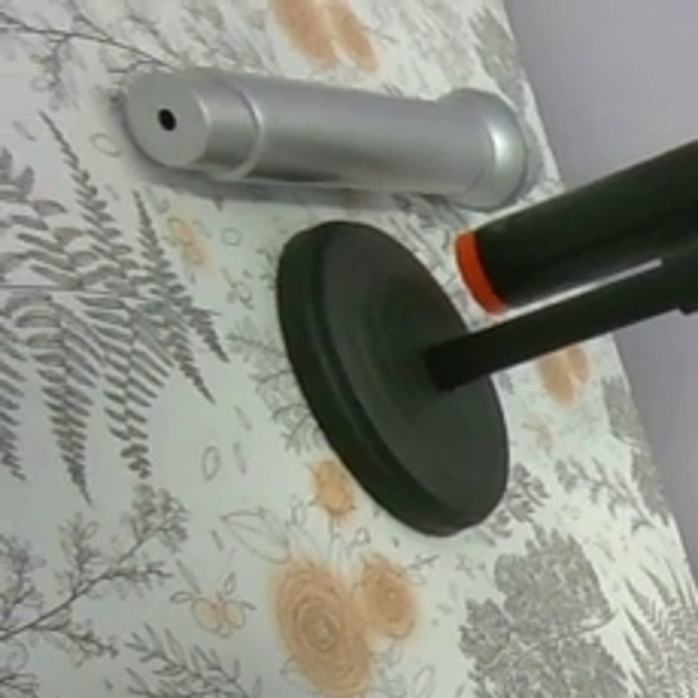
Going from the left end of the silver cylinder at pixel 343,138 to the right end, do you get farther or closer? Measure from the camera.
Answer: farther
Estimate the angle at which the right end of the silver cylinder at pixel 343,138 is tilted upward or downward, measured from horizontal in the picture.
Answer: 6° down
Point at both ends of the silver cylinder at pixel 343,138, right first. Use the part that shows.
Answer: 535,158 and 123,114
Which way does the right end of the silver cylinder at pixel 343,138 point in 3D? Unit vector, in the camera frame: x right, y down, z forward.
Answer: (0.52, -0.13, 0.85)
